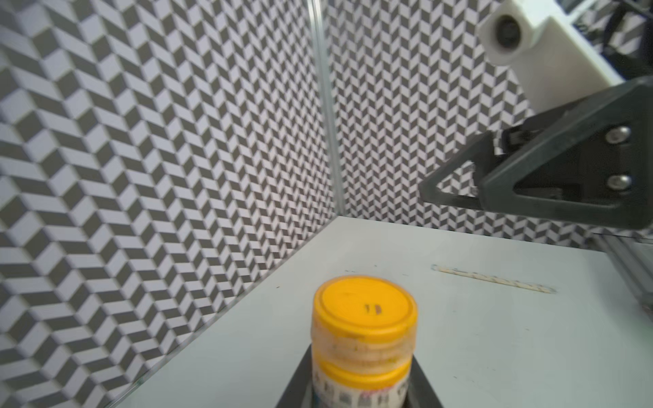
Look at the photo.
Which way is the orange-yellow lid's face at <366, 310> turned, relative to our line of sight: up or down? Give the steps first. Normal (right, down, forward): [0.03, -0.96, -0.29]
Result: Up.
